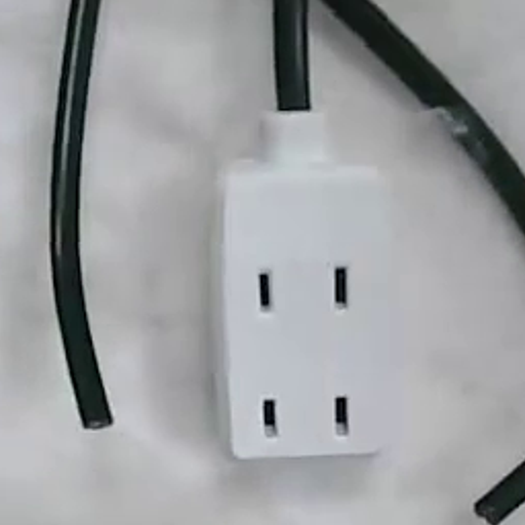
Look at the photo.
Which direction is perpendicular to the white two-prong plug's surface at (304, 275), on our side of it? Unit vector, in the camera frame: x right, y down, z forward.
[0.05, -0.02, -1.00]
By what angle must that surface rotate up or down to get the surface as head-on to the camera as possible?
0°
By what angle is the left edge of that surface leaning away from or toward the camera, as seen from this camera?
6° toward the camera
